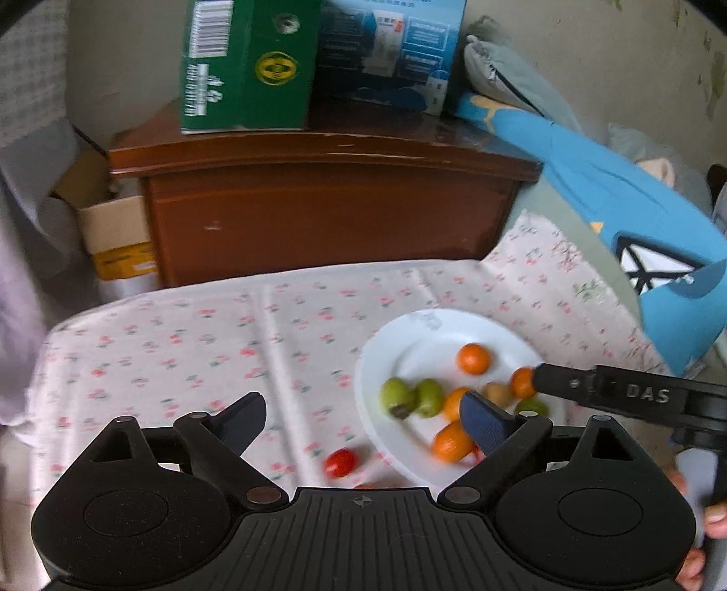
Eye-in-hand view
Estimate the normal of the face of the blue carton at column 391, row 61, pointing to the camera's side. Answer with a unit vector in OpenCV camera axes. (-0.13, 0.62, -0.77)
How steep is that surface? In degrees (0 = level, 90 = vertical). 89 degrees
